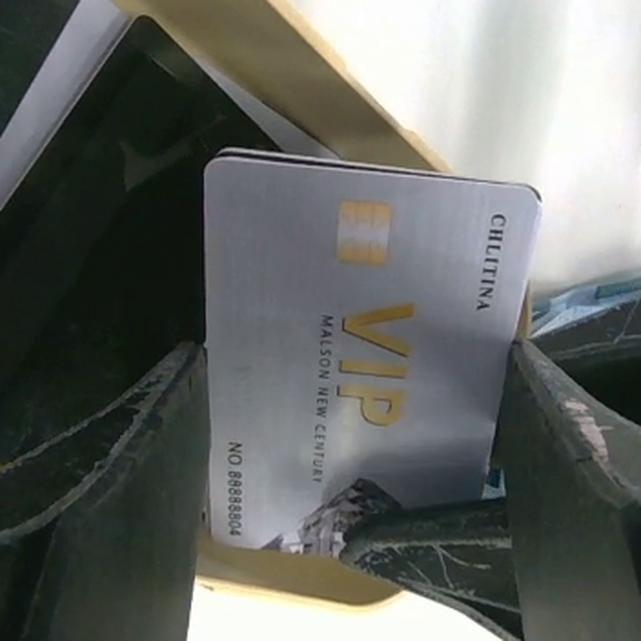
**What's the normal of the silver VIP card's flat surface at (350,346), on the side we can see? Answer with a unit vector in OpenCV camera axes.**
[-0.11, 0.40, -0.91]

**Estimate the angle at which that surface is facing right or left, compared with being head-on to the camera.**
5 degrees left

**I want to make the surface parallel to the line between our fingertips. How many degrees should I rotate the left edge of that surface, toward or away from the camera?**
turn it 3 degrees toward the camera

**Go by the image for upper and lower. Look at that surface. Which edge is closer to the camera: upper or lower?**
the upper edge

